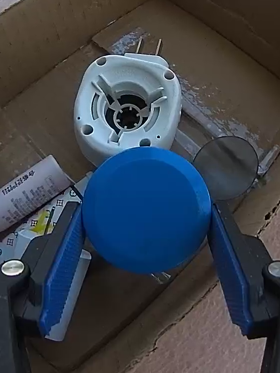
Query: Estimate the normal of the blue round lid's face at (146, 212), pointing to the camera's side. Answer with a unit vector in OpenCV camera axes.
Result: x=-0.02, y=0.00, z=-1.00
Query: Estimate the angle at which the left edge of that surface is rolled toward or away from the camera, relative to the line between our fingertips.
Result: 0 degrees
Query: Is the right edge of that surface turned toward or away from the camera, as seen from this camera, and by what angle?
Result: 0 degrees
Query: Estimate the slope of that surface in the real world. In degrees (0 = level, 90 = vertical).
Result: 16 degrees
